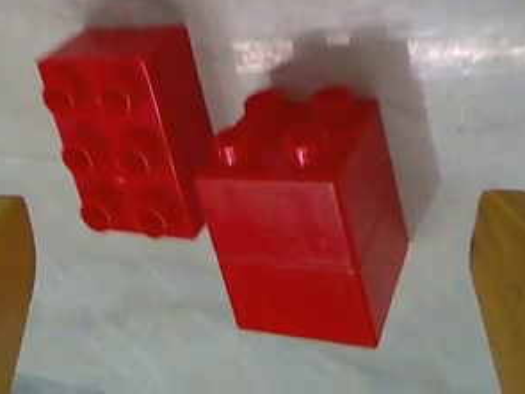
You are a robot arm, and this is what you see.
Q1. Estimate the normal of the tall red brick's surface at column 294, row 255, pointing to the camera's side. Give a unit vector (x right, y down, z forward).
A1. (-0.36, 0.57, -0.74)

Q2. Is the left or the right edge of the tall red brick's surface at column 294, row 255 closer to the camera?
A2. The right edge.

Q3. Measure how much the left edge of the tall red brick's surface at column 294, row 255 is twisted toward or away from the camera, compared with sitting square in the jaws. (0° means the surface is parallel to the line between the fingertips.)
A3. Away from the camera by 22 degrees.

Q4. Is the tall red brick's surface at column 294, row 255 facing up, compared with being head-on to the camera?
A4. Nope.

